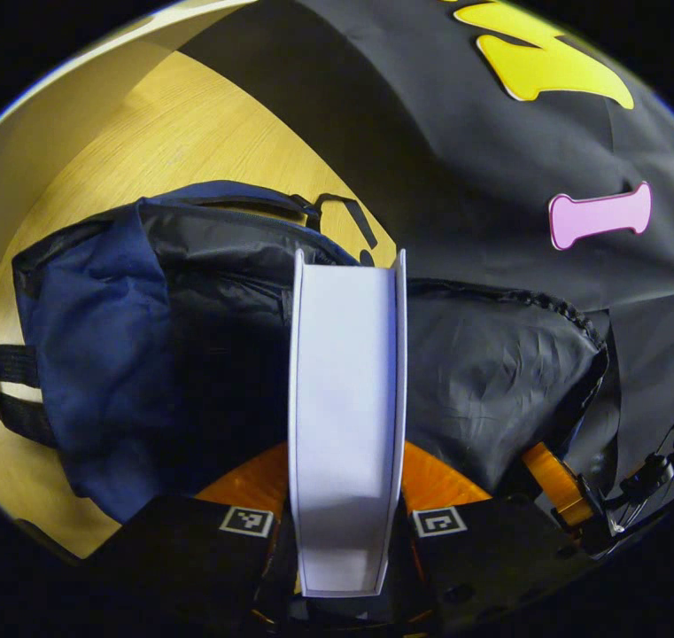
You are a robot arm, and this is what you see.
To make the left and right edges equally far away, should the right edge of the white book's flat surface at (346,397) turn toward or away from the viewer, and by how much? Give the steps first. Normal (right, down, forward): (0.05, -0.15, -0.99)
Result: turn it 5° toward the viewer
